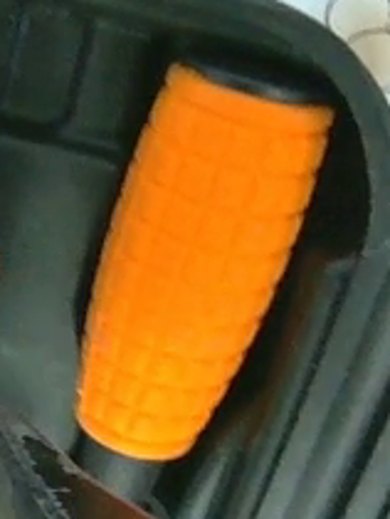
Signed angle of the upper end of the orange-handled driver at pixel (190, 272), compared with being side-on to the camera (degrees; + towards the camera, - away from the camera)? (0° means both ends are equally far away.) 22
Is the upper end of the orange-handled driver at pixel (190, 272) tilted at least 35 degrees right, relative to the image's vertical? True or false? False
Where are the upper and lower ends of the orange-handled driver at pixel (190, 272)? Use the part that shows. (258, 80) and (123, 456)
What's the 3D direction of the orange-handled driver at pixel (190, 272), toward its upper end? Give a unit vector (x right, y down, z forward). [0.30, -0.89, -0.35]
